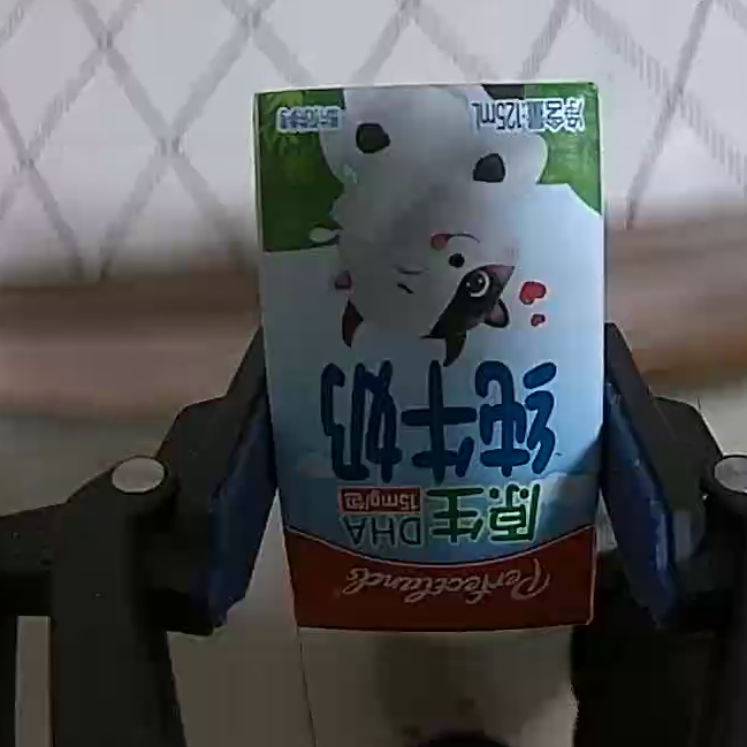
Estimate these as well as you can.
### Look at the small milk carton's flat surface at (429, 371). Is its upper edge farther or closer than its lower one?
closer

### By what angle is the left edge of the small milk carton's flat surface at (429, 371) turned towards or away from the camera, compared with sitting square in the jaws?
away from the camera by 2°

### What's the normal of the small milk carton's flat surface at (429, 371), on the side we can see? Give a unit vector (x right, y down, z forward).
(-0.10, 0.25, -0.96)

